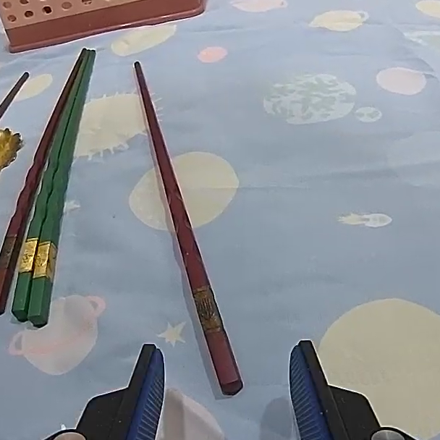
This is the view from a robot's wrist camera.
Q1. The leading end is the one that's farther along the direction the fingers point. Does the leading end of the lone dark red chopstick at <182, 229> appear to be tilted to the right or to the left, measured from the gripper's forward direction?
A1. left

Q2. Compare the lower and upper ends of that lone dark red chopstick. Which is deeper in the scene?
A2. upper

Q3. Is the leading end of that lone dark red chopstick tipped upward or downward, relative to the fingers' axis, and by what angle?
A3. up by 33 deg

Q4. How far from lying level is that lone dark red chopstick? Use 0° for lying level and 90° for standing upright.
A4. 1 deg

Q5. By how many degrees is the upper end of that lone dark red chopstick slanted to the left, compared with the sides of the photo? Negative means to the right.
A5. 16

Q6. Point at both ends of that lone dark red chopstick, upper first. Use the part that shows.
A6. <135, 62> and <233, 395>

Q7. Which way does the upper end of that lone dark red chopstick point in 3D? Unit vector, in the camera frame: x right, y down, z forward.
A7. x=-0.26, y=-0.67, z=0.69

